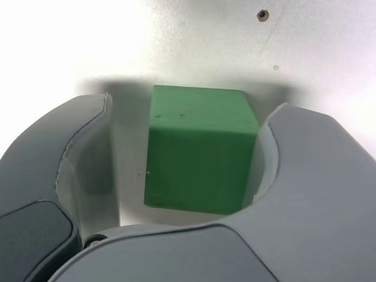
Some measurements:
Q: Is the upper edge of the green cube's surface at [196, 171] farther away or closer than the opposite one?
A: Closer
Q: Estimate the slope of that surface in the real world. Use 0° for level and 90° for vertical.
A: 10 deg
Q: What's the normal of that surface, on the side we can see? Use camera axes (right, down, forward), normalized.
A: (0.03, 0.36, -0.93)
